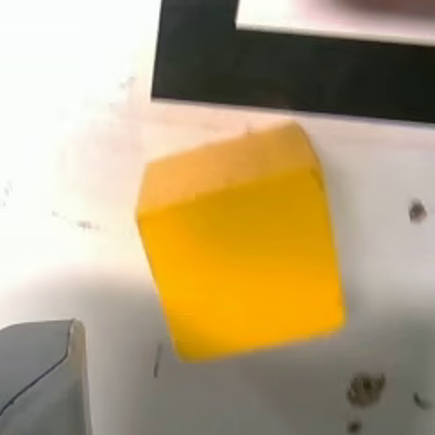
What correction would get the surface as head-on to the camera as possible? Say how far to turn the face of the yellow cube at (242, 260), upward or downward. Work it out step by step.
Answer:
Normal (right, down, forward): x=-0.01, y=0.33, z=-0.94
Result: turn it up by 22°
